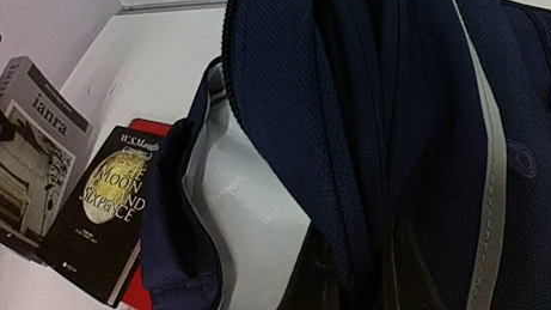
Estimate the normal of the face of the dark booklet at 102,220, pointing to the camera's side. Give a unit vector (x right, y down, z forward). x=-0.33, y=-0.56, z=-0.76
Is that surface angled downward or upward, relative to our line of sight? Up
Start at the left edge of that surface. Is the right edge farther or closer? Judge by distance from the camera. Closer
